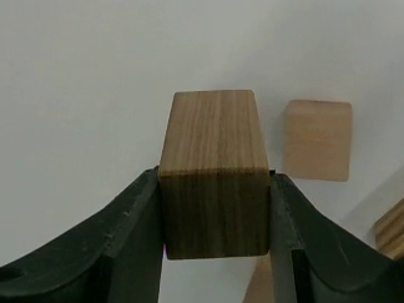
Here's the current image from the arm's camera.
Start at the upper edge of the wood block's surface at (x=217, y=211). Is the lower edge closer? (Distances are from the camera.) no
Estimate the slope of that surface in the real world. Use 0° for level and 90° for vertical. 17 degrees
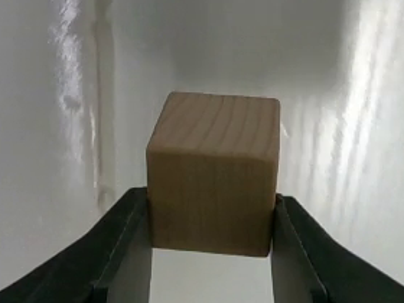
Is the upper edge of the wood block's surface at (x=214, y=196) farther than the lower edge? no
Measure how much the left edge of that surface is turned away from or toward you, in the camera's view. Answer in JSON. {"direction": "away", "degrees": 6}
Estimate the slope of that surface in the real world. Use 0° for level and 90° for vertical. 2 degrees
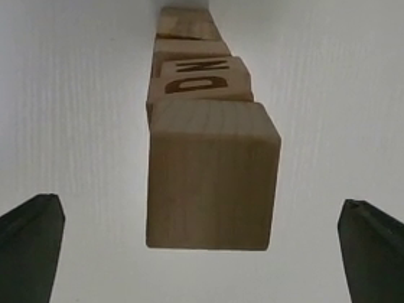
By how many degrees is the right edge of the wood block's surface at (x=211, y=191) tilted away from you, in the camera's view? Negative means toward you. 3
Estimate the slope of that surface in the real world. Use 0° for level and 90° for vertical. 3 degrees
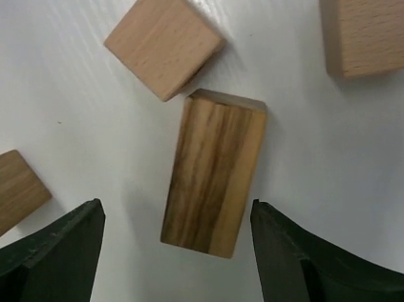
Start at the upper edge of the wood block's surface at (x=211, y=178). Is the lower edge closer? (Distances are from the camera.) no
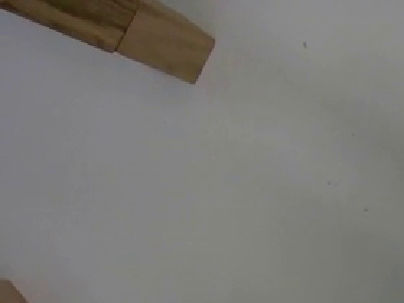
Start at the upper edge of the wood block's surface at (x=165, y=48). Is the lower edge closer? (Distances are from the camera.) no
